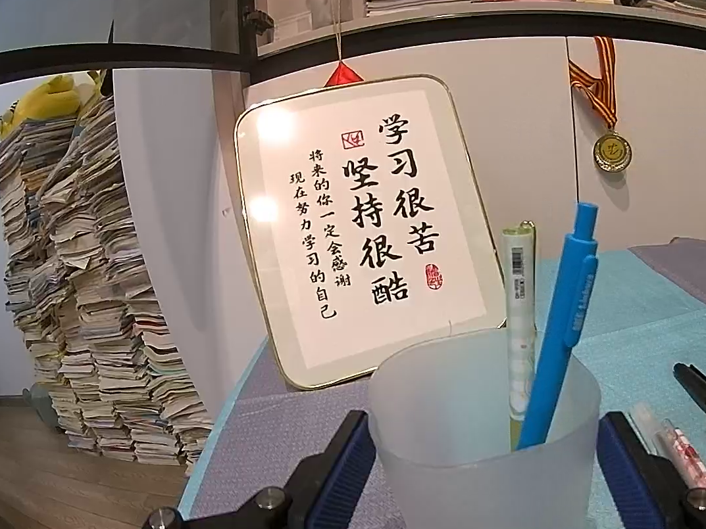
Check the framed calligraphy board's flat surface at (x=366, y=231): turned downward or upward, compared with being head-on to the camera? up
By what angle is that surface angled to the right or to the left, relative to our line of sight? right by 3°
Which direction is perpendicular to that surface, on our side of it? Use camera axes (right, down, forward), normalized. [0.01, -0.16, -0.99]
